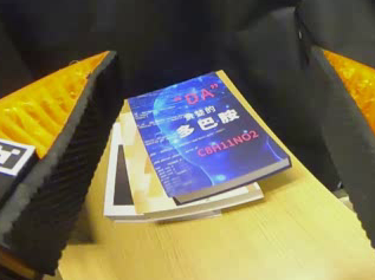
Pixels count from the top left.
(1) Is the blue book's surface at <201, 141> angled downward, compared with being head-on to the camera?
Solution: no
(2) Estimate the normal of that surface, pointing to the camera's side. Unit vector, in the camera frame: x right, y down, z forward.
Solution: x=-0.32, y=-0.57, z=-0.75
